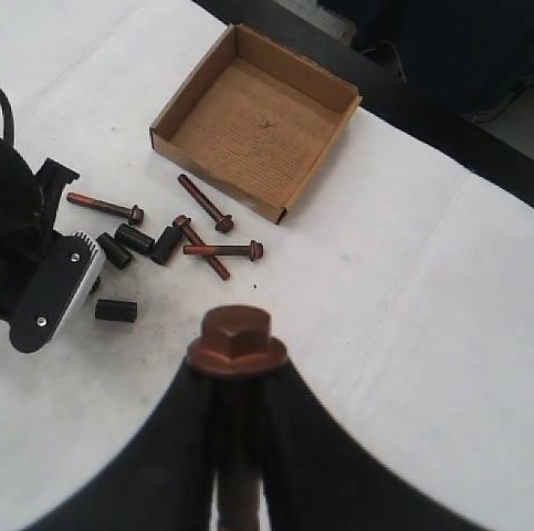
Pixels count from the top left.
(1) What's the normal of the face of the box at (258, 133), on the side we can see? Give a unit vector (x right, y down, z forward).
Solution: (0.14, -0.29, -0.95)
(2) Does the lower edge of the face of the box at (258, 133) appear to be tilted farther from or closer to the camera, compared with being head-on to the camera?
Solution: closer
